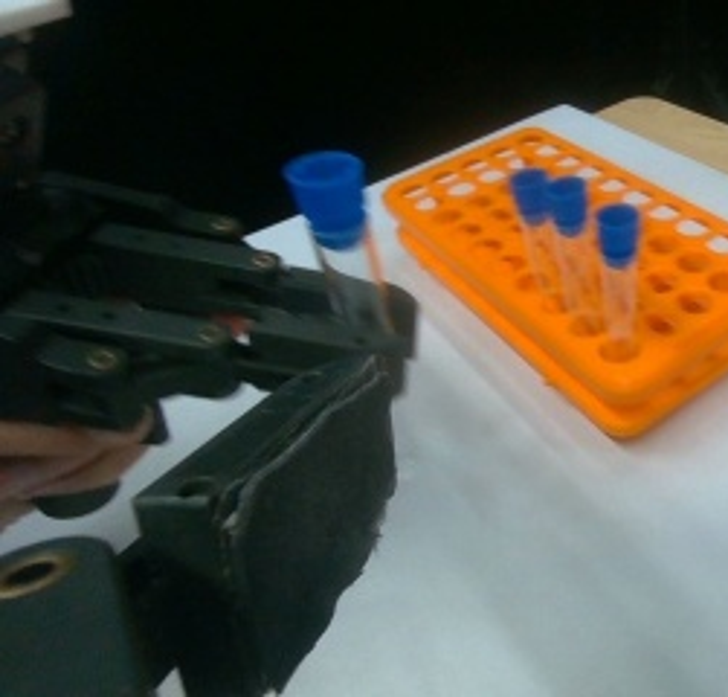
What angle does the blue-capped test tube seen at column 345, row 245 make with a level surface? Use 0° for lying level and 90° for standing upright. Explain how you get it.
Ends: upper column 321, row 151; lower column 368, row 334
Axis, lower to upper (right, down, forward): x=-0.19, y=-0.74, z=-0.64
Up: x=-0.33, y=-0.72, z=-0.61
Result: 82 degrees

